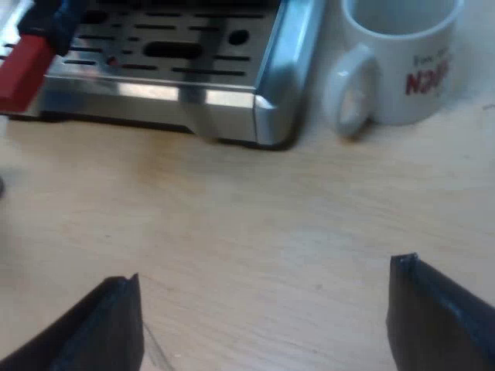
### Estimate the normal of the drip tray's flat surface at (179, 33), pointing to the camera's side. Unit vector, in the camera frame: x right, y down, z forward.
[-0.22, -0.48, -0.85]

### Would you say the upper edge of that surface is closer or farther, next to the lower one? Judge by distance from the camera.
farther

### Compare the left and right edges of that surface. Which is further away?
the left edge

